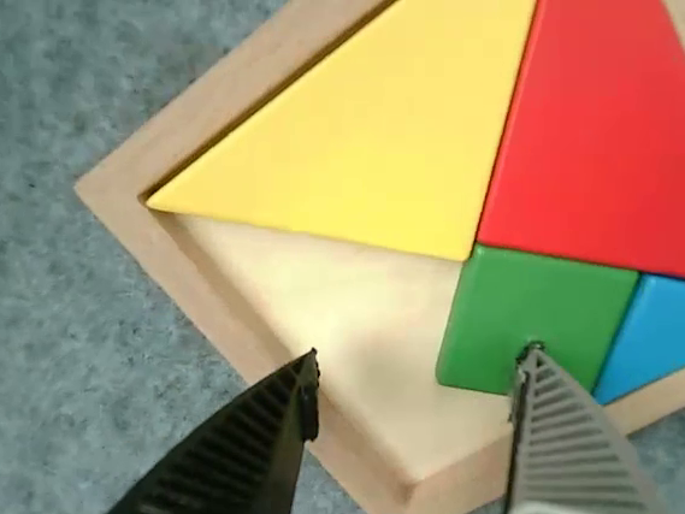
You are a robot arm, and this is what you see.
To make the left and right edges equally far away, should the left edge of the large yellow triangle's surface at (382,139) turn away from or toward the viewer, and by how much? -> 0°.
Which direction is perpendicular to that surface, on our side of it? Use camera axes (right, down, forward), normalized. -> [-0.06, 0.31, -0.95]
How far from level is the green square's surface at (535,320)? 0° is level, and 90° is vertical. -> 1°.
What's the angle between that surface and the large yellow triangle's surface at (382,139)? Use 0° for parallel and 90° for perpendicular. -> 3°.
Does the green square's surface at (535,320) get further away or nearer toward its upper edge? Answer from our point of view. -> Nearer.
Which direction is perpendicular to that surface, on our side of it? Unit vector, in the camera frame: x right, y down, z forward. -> [-0.05, 0.35, -0.93]
